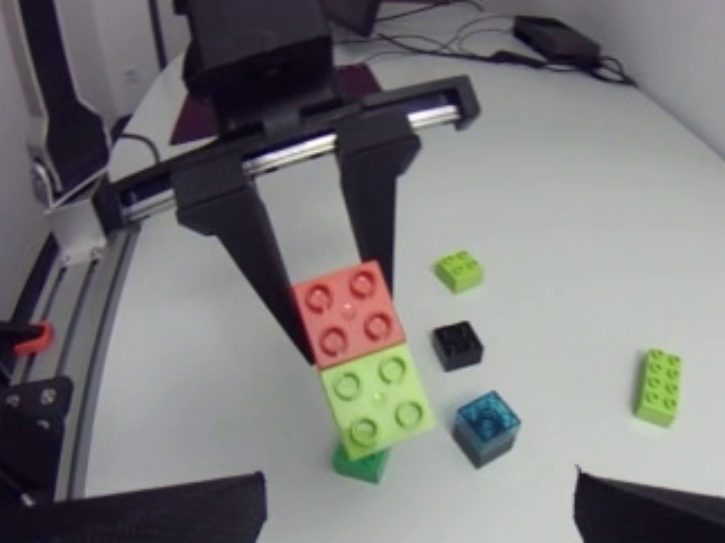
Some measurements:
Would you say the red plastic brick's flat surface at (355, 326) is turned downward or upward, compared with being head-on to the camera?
Upward.
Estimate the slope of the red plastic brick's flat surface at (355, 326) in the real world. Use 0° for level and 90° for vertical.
25 degrees.
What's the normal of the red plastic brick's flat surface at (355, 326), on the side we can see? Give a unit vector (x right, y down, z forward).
x=0.04, y=-0.41, z=-0.91
